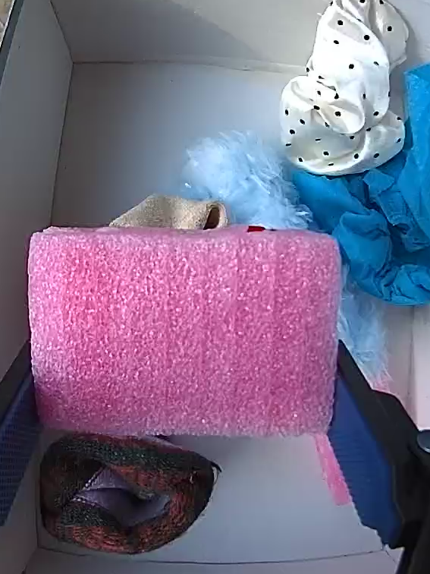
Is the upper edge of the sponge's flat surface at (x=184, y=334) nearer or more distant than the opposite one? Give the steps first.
Normal (right, down, forward): [0.07, 0.14, -0.99]
Result: Nearer.
